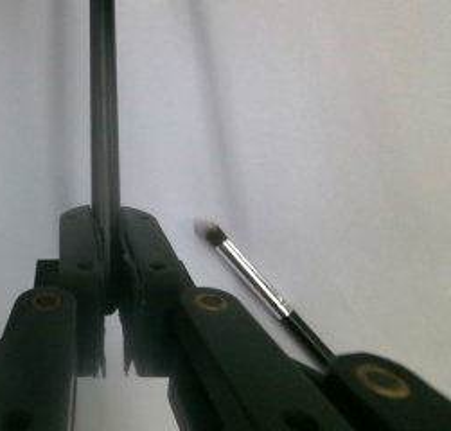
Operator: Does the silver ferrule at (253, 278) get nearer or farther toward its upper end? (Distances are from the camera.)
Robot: nearer
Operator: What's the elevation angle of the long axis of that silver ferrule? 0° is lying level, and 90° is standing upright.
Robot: 1°
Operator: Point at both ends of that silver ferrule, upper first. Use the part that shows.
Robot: (222, 243) and (287, 316)
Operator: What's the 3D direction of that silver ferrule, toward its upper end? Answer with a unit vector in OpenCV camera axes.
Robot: x=-0.65, y=-0.76, z=-0.09
